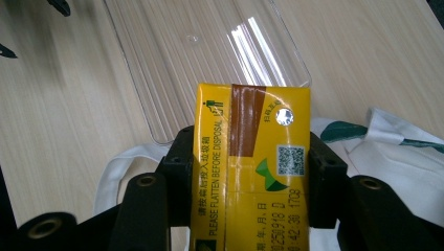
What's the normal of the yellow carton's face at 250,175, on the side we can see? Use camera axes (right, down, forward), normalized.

x=-0.01, y=-0.10, z=-0.99

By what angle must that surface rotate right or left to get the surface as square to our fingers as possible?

turn it 1° right

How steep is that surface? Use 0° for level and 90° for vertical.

6°

